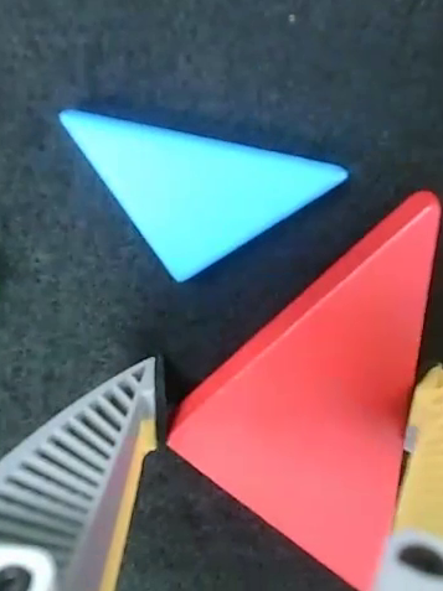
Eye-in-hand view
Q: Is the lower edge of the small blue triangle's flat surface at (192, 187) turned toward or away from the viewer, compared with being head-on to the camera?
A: away
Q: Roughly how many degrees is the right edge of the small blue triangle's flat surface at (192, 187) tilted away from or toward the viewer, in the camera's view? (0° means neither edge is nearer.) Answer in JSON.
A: {"direction": "none", "degrees": 0}
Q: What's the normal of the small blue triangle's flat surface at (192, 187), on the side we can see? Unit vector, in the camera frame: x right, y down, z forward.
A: [0.04, 0.38, -0.93]
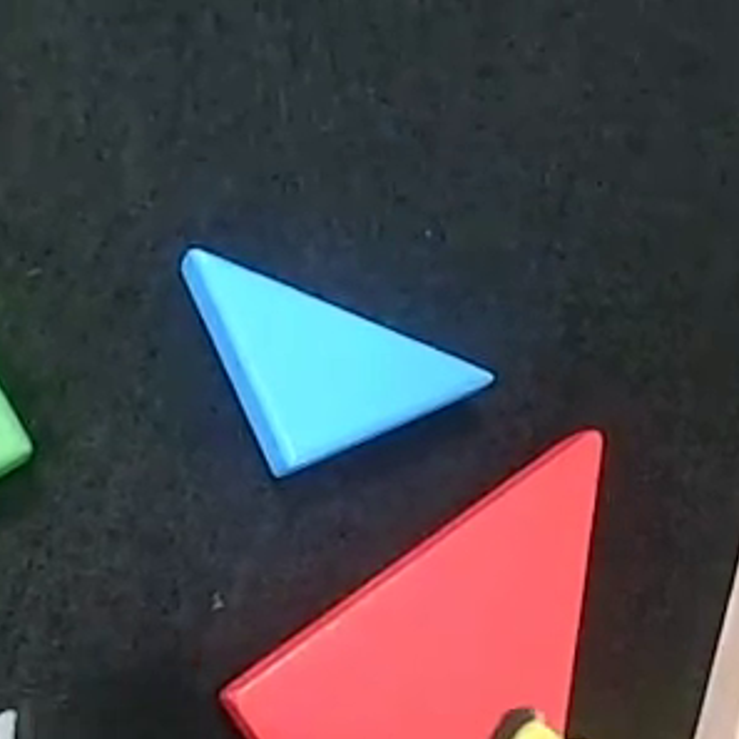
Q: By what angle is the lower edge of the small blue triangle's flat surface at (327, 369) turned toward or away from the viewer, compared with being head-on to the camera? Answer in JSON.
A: {"direction": "toward", "degrees": 17}
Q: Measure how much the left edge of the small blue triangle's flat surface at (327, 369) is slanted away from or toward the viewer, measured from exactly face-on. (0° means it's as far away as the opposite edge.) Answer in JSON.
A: {"direction": "toward", "degrees": 19}
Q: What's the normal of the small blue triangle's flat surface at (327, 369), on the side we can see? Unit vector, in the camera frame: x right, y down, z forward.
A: [0.35, -0.27, -0.90]
